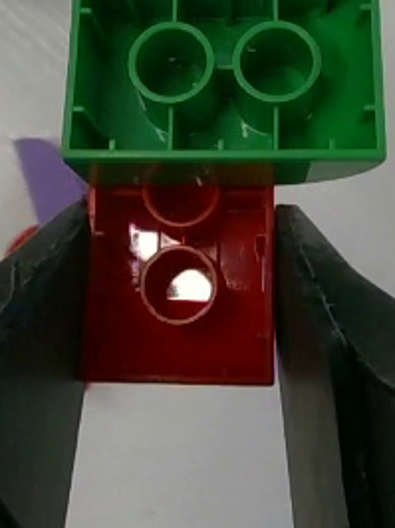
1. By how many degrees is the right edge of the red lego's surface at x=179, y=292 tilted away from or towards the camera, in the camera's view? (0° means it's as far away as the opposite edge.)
towards by 7°
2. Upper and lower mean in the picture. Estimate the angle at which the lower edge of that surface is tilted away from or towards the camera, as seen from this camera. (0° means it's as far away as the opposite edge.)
towards by 8°
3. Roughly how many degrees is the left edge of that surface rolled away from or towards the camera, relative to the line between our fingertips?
away by 4°
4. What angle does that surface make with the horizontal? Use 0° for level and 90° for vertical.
19°
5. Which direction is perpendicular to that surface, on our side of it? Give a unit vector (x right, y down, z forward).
(-0.09, -0.17, -0.98)
